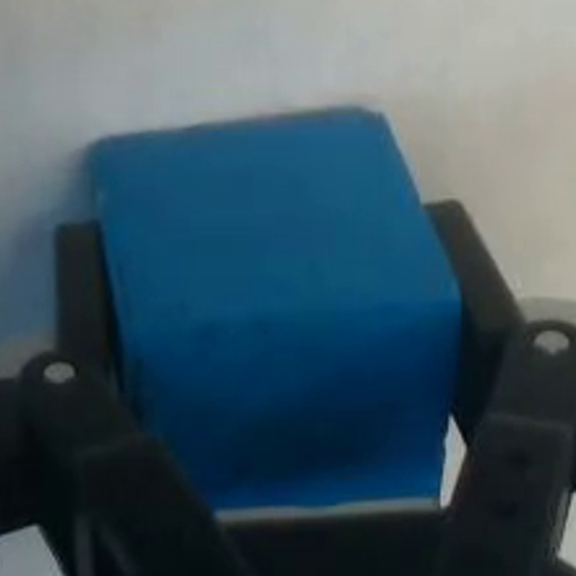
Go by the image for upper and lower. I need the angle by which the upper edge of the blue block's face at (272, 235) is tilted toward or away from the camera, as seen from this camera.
away by 61 degrees

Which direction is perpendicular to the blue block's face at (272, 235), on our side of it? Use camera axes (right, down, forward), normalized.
(-0.06, -0.86, -0.51)

